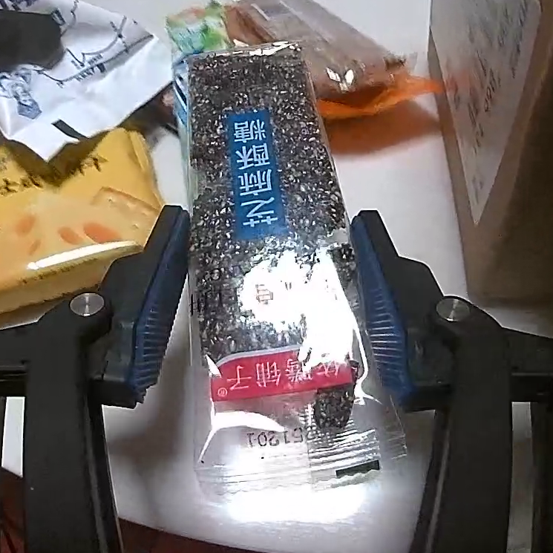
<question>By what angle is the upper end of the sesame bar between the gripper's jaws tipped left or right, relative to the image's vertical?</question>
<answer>Left by 6 degrees.</answer>
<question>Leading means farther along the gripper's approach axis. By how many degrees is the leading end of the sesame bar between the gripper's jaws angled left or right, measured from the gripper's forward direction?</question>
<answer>Left by 5 degrees.</answer>
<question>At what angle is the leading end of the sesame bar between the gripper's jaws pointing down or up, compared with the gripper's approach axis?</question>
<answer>Up by 30 degrees.</answer>
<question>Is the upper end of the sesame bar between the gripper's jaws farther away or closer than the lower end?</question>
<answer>Farther away.</answer>
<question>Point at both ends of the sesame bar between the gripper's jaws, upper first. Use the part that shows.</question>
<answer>column 249, row 46 and column 288, row 432</answer>
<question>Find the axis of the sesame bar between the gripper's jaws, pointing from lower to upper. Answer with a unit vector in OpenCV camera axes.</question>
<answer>[-0.10, -0.91, 0.40]</answer>
